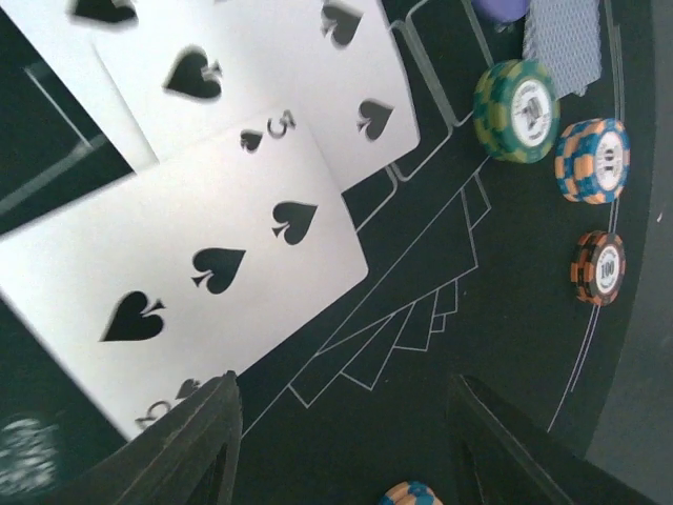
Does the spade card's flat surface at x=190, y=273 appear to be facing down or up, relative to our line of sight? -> Down
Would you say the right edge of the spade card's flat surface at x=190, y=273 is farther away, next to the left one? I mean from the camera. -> Yes
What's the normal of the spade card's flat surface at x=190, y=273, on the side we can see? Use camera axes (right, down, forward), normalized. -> (0.54, 0.11, -0.83)
